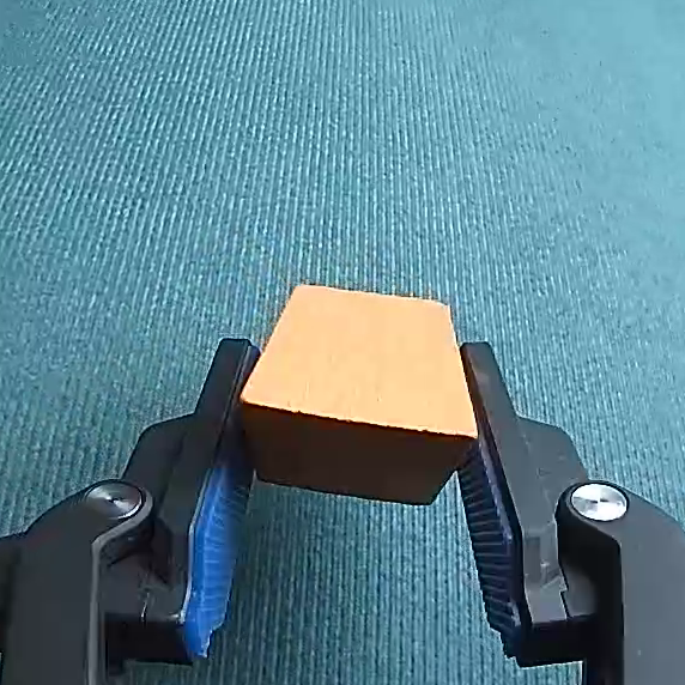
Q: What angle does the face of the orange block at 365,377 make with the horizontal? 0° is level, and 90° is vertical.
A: 29 deg
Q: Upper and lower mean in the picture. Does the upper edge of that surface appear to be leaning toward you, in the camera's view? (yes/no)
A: No
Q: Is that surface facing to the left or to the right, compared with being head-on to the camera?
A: Right
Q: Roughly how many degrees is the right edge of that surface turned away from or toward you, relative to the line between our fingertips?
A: 5 deg away
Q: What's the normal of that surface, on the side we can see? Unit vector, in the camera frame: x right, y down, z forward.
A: (0.10, -0.85, -0.52)
